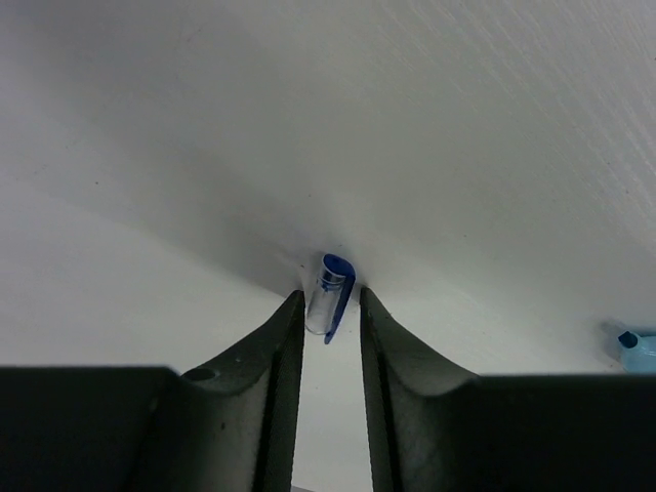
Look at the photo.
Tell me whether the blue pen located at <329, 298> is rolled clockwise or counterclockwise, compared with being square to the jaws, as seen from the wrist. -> CW
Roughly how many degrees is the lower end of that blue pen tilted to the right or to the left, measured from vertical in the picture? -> 20 deg left
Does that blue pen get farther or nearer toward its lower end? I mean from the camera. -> Farther
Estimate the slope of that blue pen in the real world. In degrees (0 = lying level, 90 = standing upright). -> 0 deg
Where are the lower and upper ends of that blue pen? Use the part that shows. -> <314, 340> and <344, 258>
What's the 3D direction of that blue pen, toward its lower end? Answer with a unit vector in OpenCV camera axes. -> [-0.21, 0.69, 0.69]
